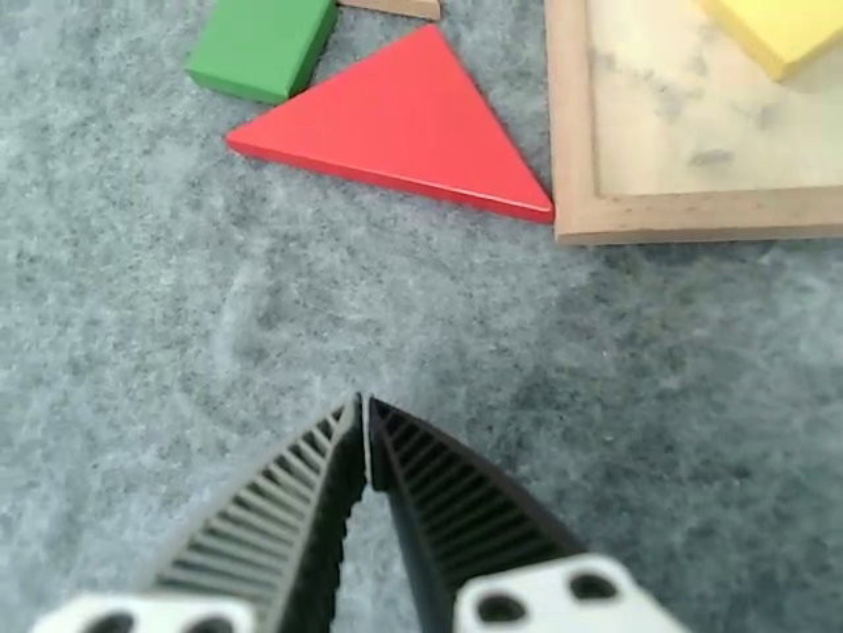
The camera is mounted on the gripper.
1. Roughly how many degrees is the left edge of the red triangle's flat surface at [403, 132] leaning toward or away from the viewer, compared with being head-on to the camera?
away from the viewer by 10 deg
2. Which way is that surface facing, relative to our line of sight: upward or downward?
upward
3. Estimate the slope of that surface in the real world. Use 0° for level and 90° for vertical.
4 deg
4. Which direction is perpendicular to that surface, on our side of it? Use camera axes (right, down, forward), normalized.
(-0.13, -0.27, -0.96)
